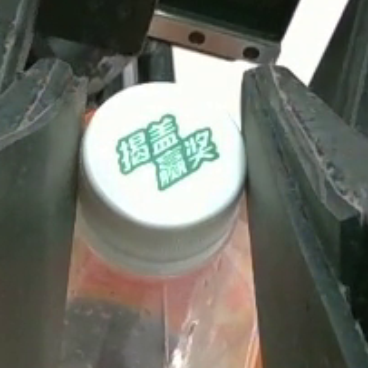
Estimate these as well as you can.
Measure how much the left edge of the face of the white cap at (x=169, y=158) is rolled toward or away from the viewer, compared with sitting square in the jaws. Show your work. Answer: Normal (right, down, forward): [0.10, -0.34, -0.94]
Line between the fingertips: [1.00, 0.00, 0.01]
Result: 5 degrees toward
